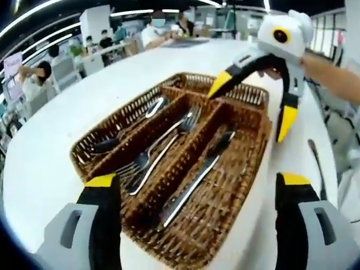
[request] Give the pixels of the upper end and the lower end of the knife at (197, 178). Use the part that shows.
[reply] (233, 127) and (158, 225)
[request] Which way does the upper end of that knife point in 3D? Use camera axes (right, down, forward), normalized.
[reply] x=0.61, y=-0.60, z=0.51
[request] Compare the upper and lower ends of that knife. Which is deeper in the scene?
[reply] Upper.
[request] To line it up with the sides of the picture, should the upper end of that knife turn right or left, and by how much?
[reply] Turn it 37° left.
